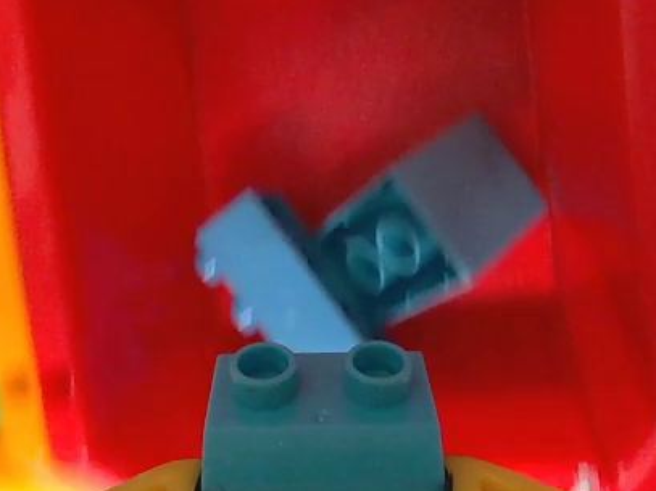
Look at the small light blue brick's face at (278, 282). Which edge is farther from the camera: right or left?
Left.
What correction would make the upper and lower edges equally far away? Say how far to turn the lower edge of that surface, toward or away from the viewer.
Turn it toward the viewer by 9°.
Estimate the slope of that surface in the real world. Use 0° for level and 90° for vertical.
1°.
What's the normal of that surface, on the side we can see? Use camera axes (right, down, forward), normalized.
[-0.18, 0.10, -0.98]
